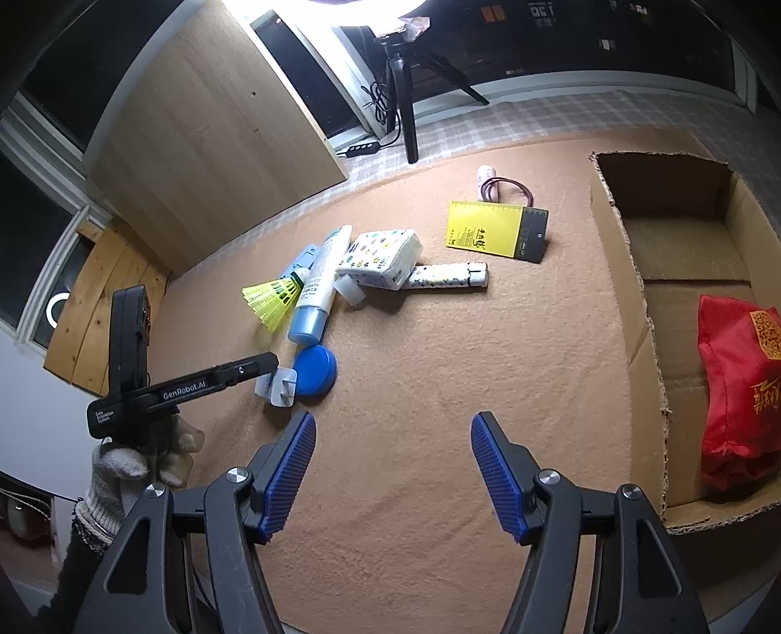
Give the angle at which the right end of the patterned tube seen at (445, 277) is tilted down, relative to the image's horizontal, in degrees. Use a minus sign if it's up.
-3
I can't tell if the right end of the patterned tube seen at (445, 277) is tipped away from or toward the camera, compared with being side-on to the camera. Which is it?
Toward.
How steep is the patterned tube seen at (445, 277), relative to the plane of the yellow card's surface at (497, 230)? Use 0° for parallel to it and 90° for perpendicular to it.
7 deg.
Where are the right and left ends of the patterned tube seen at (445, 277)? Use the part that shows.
(488, 275) and (401, 279)
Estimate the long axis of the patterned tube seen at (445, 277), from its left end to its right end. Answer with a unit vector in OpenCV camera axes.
(0.87, 0.00, -0.49)
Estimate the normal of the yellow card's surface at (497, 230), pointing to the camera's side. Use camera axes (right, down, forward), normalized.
(-0.59, -0.07, -0.80)
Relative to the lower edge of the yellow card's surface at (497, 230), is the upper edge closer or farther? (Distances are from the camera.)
Farther.
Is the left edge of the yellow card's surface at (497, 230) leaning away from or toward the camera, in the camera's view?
Away.
